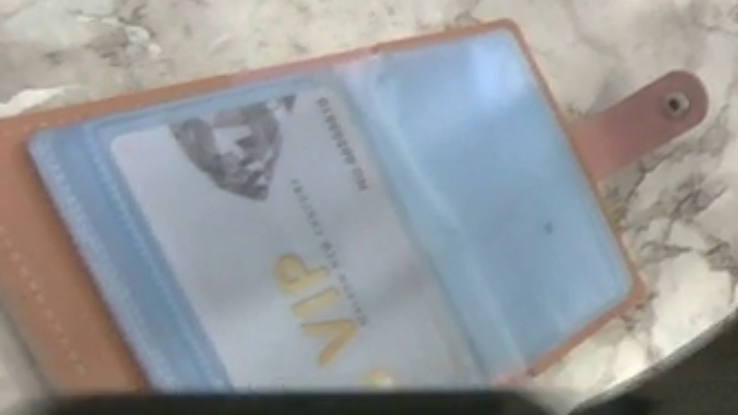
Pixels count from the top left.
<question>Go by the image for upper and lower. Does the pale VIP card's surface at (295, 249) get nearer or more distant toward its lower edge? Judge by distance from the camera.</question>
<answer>nearer</answer>
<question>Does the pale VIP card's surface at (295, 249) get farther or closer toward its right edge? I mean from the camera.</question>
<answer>farther</answer>
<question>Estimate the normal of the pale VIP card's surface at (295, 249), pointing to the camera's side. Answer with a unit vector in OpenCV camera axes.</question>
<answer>[0.60, -0.27, -0.75]</answer>
